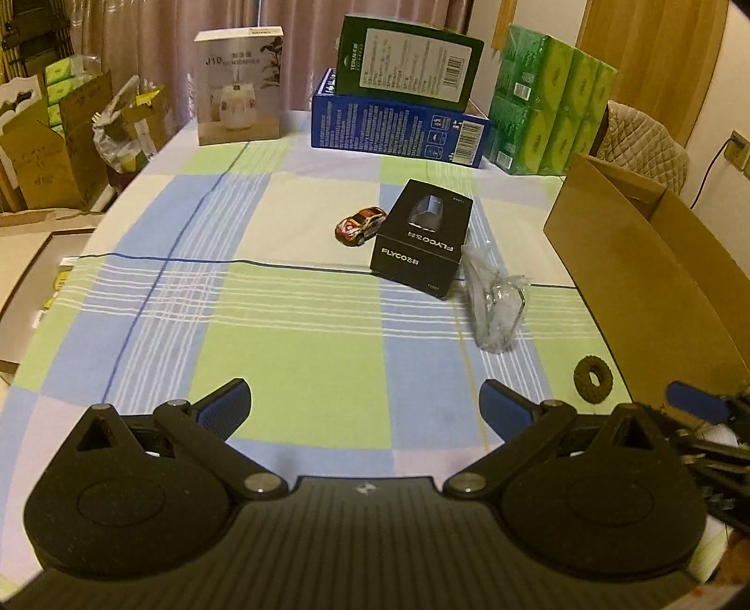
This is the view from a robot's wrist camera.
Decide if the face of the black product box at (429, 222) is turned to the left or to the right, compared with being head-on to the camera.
To the right
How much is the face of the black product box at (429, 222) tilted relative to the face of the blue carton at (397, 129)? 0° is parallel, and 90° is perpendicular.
89°
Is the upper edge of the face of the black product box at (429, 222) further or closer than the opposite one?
Further
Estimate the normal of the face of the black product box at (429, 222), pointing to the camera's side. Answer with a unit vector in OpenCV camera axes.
x=0.15, y=-0.65, z=-0.75
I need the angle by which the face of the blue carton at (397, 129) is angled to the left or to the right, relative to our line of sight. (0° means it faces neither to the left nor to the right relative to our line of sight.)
6° to the right
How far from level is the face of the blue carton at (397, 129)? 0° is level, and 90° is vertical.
89°
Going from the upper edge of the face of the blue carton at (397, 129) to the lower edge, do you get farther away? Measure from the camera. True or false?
True
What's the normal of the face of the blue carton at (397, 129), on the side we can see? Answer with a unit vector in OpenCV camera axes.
x=0.03, y=0.75, z=-0.66
